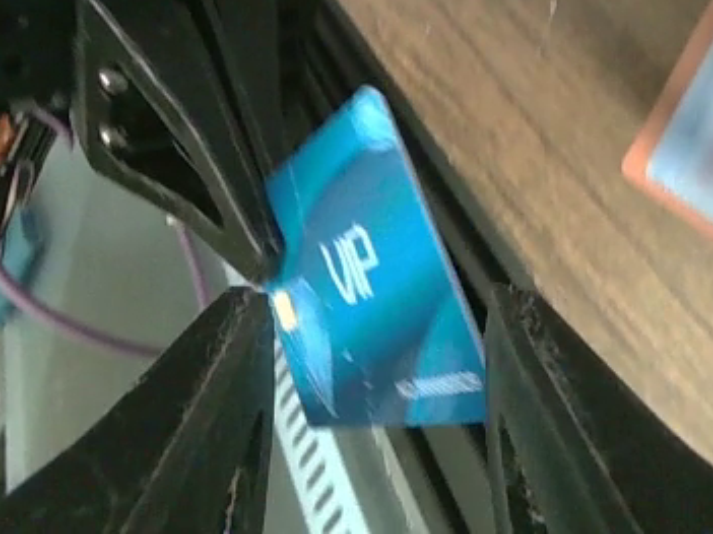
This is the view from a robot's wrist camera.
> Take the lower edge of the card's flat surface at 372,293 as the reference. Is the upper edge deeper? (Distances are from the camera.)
No
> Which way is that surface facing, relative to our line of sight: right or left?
Left
